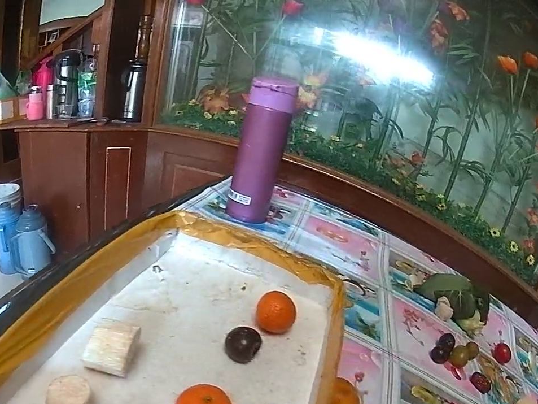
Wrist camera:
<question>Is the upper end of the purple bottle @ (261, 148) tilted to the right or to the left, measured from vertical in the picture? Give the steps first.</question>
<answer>Ends: upper (278, 76); lower (242, 221)
Result: To the right</answer>
